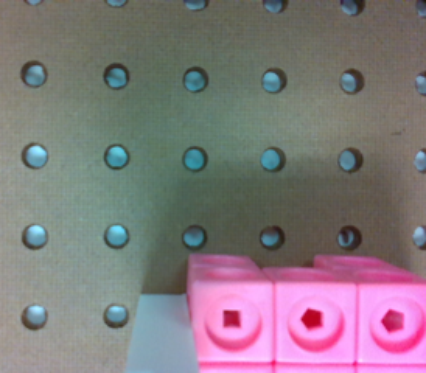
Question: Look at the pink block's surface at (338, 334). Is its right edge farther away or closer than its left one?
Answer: Farther away.

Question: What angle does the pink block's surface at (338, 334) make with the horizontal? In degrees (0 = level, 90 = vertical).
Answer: 6 degrees.

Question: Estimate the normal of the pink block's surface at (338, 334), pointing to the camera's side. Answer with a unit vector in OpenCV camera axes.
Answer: [0.10, -0.07, -0.99]

